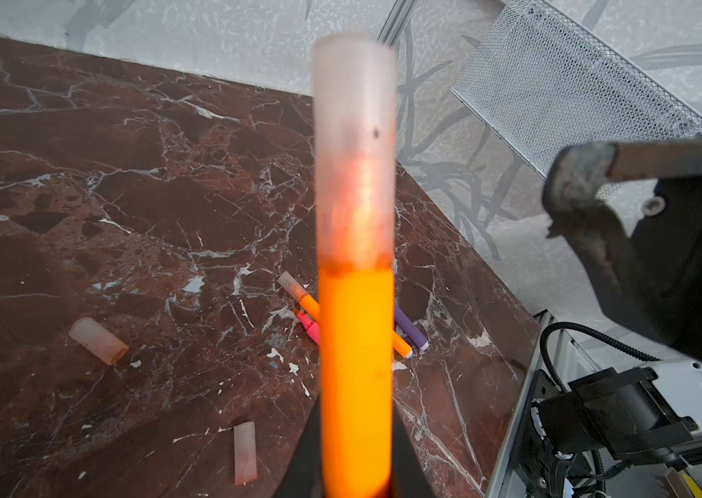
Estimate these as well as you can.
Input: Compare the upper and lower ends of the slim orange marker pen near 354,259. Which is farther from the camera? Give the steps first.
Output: Ends: upper 355,34; lower 353,497
Axis, lower to upper (right, down, forward): x=0.00, y=-0.99, z=-0.16
Result: Lower
